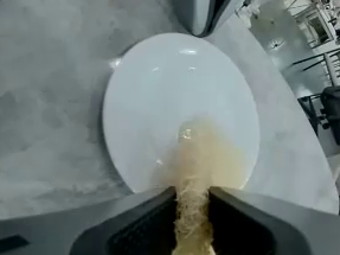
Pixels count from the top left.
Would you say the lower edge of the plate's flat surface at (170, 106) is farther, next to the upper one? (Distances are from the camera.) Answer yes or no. No.
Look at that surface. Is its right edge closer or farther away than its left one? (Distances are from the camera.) Farther away.
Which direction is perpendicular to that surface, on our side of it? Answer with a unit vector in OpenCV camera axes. [0.42, -0.08, -0.91]
